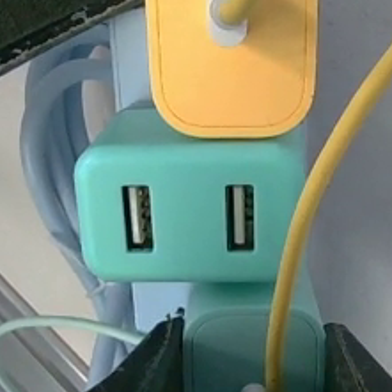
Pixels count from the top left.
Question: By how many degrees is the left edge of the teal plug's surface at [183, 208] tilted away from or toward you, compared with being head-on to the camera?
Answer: 6 degrees away

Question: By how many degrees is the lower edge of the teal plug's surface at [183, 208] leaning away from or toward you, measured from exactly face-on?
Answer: 17 degrees away

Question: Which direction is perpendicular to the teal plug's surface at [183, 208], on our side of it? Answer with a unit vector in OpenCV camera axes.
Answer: x=-0.08, y=0.27, z=-0.96

